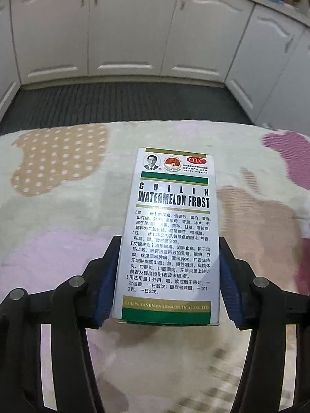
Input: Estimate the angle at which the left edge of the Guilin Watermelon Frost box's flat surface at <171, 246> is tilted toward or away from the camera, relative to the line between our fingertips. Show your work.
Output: Normal (right, down, forward): (0.04, -0.44, -0.90)
Line between the fingertips: (1.00, 0.01, -0.05)
Result: Toward by 5°
